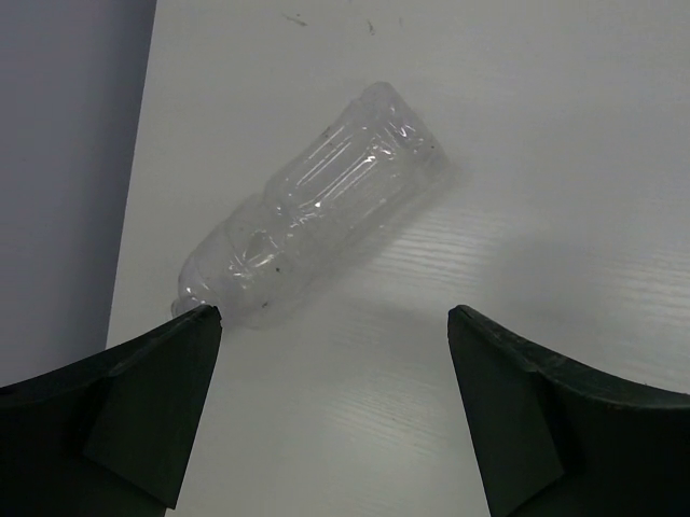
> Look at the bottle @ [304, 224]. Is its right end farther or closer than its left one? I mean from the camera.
closer
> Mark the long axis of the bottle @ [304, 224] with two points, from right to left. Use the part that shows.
[420, 120] and [187, 328]
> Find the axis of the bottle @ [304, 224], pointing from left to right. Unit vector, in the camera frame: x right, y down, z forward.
(0.75, -0.63, -0.21)
